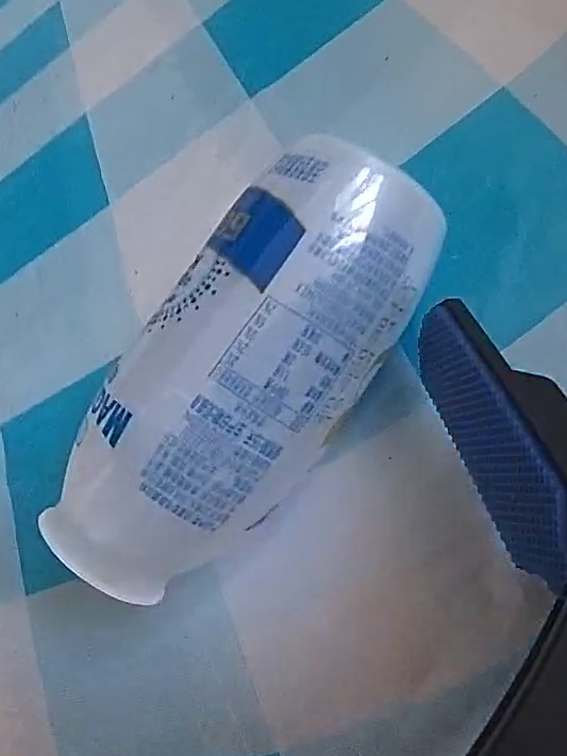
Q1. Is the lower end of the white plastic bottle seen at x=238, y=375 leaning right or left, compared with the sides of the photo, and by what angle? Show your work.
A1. Ends: lower x=86, y=581; upper x=375, y=156
Result: left by 34°

